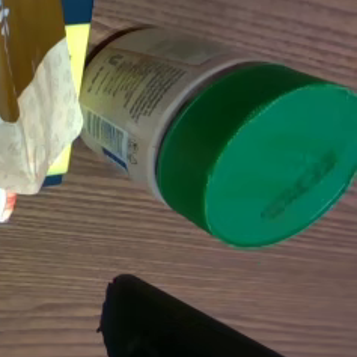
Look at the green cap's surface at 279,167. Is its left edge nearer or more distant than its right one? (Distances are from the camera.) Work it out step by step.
Normal (right, down, forward): [0.64, 0.46, -0.62]
Result: Nearer.
